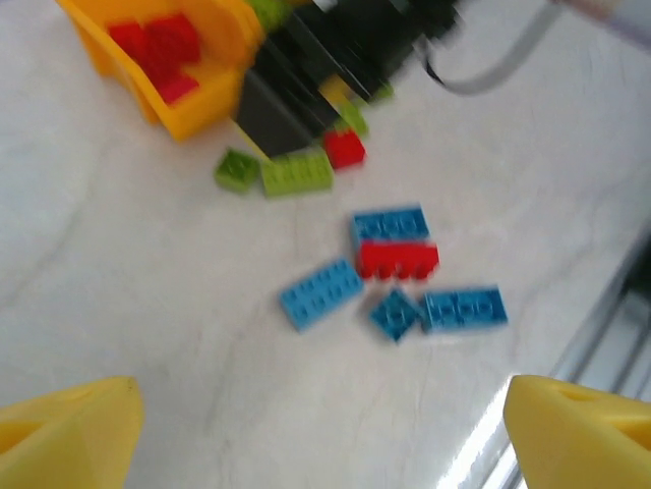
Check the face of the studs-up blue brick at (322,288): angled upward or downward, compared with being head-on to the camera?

Up.

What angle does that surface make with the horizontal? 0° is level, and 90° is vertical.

1 degree.

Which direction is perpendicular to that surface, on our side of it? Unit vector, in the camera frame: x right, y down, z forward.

(0.09, -0.43, -0.90)

